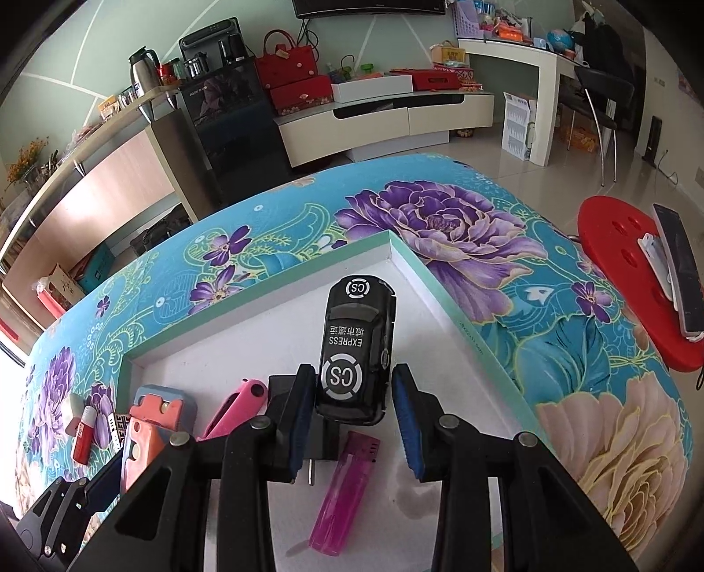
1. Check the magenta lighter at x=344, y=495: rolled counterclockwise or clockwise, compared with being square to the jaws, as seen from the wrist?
Clockwise.
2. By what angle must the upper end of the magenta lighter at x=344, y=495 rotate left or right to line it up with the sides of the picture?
Turn it 22° left.
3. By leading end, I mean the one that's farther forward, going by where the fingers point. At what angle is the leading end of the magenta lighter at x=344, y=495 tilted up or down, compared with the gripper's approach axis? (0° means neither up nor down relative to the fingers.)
45° up.
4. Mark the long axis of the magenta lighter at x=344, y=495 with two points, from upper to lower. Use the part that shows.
x=367, y=435 and x=319, y=552
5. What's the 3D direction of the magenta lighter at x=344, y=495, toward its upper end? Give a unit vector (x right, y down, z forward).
x=0.34, y=-0.78, z=0.52
